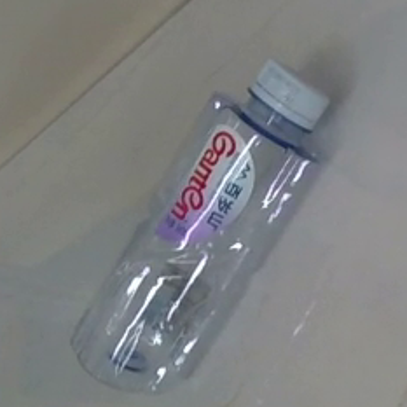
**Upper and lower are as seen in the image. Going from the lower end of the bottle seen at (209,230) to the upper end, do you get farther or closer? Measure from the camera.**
Closer.

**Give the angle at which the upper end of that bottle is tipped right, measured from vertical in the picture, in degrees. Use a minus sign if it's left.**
31

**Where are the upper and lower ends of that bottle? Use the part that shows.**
(301,78) and (116,387)

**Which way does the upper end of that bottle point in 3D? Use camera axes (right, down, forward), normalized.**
x=0.45, y=-0.79, z=-0.41

